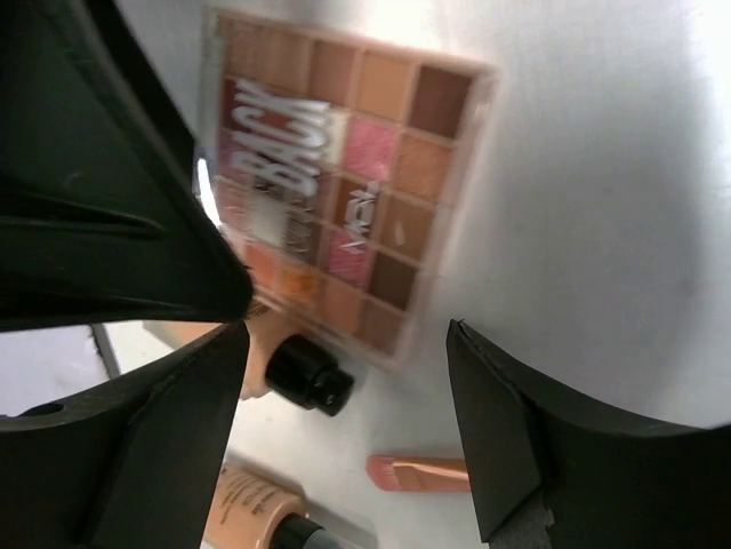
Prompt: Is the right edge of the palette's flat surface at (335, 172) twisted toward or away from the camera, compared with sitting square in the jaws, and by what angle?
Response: Toward the camera by 32°.

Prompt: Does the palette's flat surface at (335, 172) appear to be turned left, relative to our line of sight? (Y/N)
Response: Y

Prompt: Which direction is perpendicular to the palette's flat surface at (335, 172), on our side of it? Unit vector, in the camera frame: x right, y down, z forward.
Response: x=-0.53, y=0.26, z=-0.81

